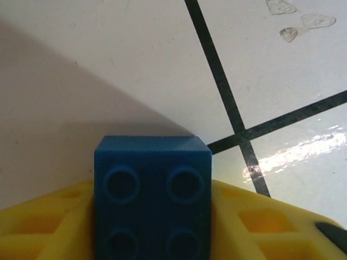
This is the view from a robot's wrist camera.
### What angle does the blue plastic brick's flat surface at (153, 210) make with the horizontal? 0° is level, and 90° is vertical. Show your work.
Normal (right, down, forward): (0.09, 0.19, -0.98)
Up: (0.11, 0.18, -0.98)
Result: 1°.

